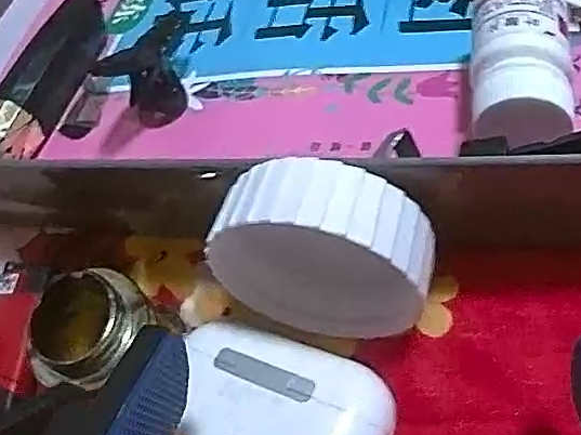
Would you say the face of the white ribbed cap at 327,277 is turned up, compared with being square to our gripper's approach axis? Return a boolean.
false
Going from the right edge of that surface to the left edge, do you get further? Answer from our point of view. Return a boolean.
true
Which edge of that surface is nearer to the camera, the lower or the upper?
the upper edge
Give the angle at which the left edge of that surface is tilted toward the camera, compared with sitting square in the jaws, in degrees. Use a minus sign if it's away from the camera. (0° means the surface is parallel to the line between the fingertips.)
-12
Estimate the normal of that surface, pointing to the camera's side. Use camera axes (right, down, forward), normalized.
[-0.29, 0.78, -0.55]
